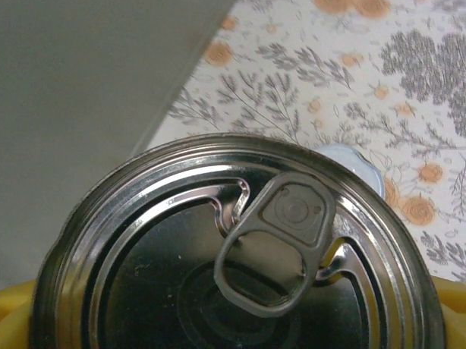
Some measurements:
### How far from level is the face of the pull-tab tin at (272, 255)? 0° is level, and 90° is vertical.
6°.

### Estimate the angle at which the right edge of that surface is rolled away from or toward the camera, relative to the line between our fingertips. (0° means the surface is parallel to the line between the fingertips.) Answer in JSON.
{"direction": "toward", "degrees": 8}

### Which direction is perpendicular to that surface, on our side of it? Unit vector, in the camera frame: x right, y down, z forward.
x=-0.11, y=-0.01, z=-0.99

